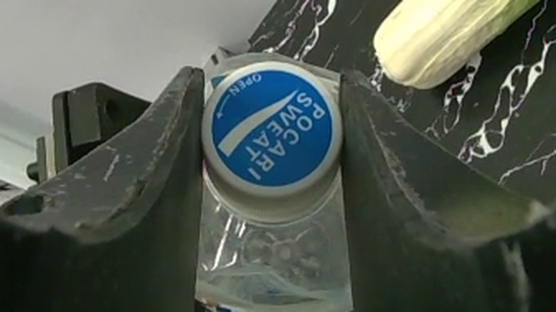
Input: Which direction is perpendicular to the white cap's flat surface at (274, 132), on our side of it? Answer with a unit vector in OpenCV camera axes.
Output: [0.05, -0.16, -0.99]
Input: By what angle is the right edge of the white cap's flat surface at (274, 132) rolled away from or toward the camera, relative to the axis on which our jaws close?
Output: away from the camera by 4 deg
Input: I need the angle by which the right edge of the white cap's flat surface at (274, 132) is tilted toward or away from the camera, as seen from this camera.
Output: away from the camera by 3 deg
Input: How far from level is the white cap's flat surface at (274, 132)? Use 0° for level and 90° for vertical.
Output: 54 deg
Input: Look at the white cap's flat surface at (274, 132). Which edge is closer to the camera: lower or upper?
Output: the lower edge
